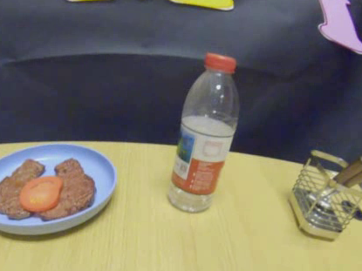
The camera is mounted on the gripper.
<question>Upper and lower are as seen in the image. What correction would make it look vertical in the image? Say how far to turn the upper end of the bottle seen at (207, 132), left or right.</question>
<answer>Turn it left by 12°</answer>
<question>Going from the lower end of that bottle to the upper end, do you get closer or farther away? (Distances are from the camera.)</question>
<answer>Closer</answer>
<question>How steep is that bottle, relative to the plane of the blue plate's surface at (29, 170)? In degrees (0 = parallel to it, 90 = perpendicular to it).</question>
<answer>80°</answer>
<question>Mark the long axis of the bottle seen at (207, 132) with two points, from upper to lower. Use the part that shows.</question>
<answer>(219, 54) and (186, 211)</answer>
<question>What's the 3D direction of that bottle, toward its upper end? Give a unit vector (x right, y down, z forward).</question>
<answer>[0.17, -0.94, -0.28]</answer>
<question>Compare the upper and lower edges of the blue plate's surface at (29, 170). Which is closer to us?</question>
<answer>Lower</answer>
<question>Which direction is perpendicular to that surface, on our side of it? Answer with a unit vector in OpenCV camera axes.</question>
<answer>[0.16, -0.88, -0.44]</answer>
